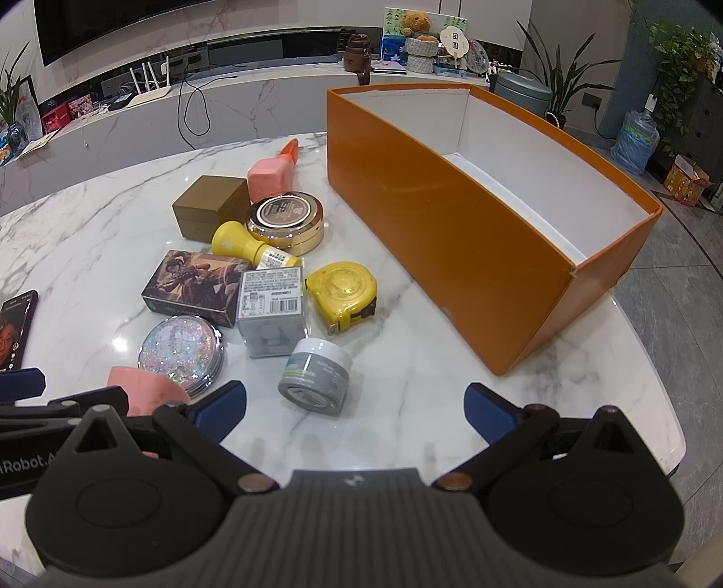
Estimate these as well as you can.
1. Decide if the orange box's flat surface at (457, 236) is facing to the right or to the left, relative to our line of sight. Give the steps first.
Normal (right, down, forward): [-0.87, 0.35, -0.35]
Result: Left
